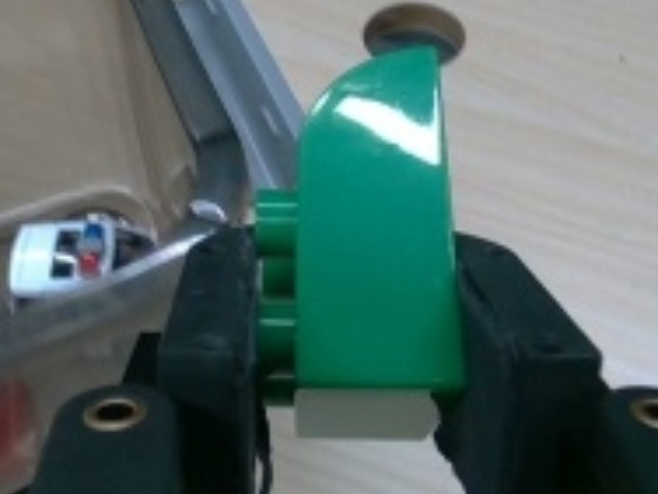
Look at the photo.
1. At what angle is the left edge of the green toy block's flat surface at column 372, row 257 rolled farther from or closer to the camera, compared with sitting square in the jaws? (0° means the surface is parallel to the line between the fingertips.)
3 degrees farther from the camera.
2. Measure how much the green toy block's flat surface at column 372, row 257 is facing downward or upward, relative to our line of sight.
18 degrees upward.
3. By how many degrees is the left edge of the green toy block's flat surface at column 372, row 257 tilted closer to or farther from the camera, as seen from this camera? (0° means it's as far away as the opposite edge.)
4 degrees closer to the camera.
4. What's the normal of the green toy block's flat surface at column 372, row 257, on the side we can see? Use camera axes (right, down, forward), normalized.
[0.01, -0.32, -0.95]
